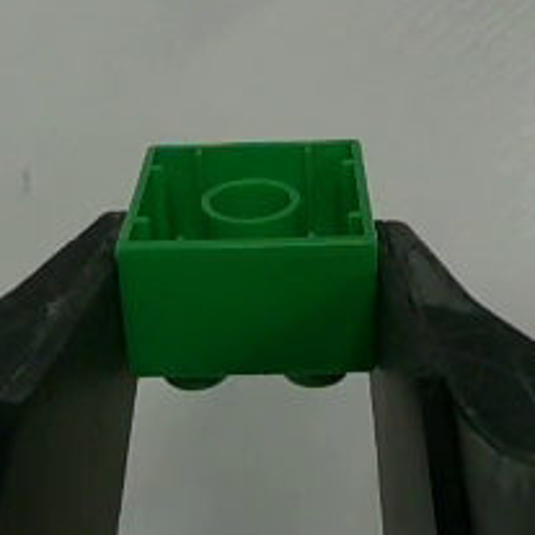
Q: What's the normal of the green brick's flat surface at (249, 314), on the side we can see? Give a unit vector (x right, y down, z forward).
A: (0.01, 0.52, -0.85)
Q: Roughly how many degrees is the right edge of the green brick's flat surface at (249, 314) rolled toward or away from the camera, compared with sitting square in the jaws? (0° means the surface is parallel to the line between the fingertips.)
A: 2 deg away from the camera
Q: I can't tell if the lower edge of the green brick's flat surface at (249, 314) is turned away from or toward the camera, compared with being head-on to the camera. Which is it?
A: Away from the camera
